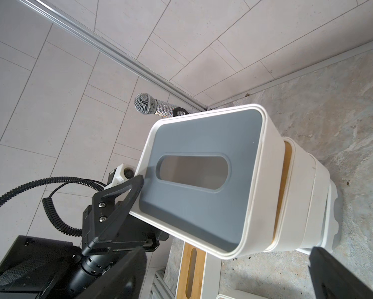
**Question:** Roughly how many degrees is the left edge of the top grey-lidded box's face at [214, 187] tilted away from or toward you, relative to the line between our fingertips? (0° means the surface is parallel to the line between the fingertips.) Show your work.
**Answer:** Normal (right, down, forward): (-0.75, -0.24, -0.61)
Line between the fingertips: (0.97, 0.00, -0.25)
Result: 35° away from me.

